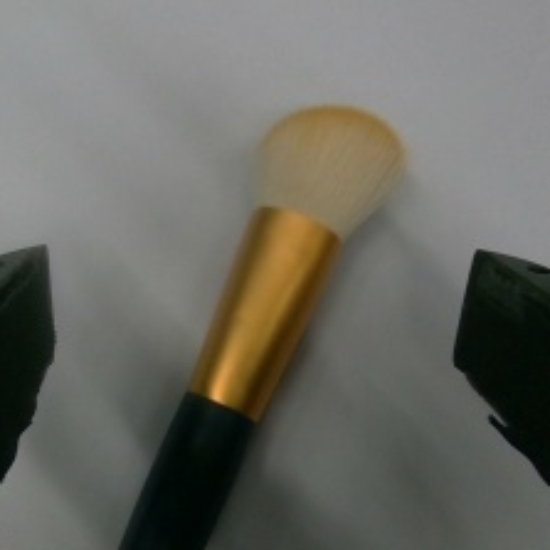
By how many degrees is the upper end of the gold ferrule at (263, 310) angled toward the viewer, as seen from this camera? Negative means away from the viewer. -10
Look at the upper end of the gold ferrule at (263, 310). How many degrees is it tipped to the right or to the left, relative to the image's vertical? 21° to the right
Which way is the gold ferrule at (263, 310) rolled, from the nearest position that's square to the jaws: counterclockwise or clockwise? clockwise
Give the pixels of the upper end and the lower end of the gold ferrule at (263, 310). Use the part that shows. (300, 214) and (224, 408)
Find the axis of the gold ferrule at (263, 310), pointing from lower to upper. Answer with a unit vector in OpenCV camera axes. [0.35, -0.90, 0.24]
